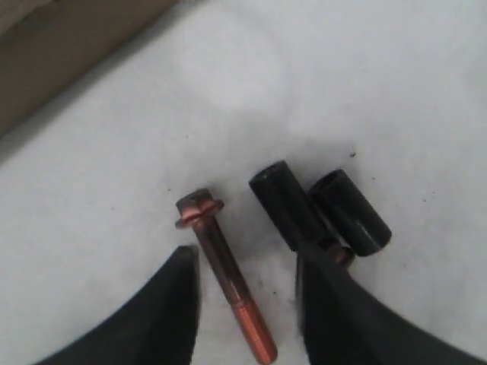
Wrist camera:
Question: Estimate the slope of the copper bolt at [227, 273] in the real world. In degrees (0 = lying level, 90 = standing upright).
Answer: 3 degrees

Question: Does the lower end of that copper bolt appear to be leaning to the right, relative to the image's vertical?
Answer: yes

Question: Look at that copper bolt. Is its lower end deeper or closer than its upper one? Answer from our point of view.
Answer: deeper

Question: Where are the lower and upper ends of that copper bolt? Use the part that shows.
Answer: [269, 364] and [189, 193]

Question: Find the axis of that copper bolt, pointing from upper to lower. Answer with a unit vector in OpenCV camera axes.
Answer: [0.41, 0.90, 0.12]

